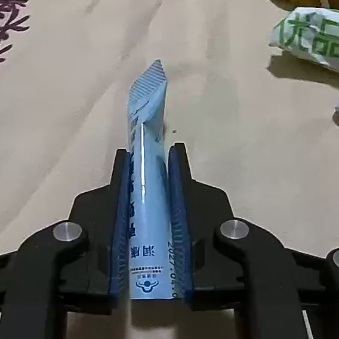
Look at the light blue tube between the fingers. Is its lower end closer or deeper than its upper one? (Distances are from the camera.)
Closer
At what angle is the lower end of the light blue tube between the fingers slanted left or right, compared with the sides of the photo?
2 degrees right
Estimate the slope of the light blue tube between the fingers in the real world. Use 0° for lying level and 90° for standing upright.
14 degrees
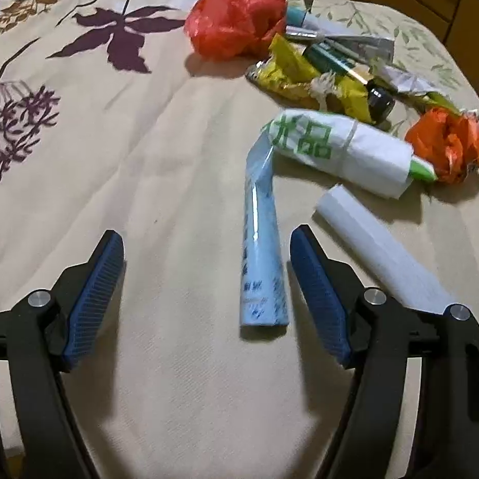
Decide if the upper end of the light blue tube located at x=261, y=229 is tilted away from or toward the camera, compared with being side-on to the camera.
Away from the camera
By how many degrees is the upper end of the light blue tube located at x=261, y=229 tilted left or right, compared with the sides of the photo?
1 degree left
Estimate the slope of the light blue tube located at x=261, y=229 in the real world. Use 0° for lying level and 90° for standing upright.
2 degrees
